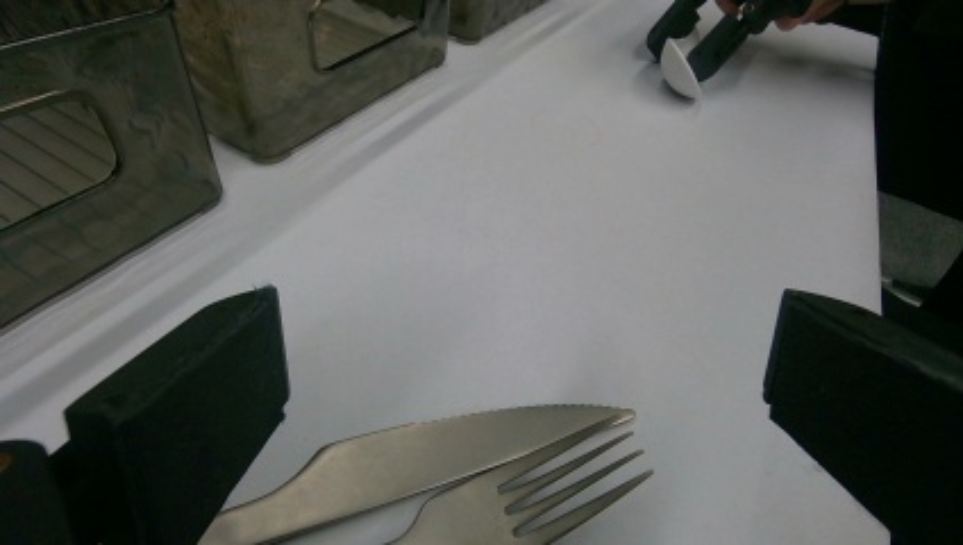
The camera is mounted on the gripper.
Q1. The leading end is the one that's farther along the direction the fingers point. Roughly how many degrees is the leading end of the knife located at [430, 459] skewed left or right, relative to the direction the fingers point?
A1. Right by 69 deg

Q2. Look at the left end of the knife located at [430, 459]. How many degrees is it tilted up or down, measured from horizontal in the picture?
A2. Down by 17 deg

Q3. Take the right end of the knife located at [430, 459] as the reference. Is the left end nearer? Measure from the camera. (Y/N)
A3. Y

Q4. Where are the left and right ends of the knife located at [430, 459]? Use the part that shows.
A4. [199, 530] and [627, 397]

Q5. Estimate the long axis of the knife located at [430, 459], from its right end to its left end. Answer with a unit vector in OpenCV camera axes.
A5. (-0.93, 0.18, -0.31)

